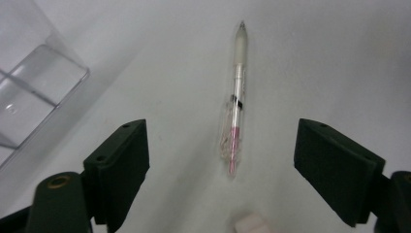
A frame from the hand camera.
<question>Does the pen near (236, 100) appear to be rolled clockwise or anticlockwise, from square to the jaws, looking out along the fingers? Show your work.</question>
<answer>Ends: upper (245, 21); lower (227, 175)
Axis, lower to upper (right, down, forward): (0.15, -0.93, 0.34)
Fingers: (0.00, -0.30, 0.95)
Result: Clockwise.</answer>
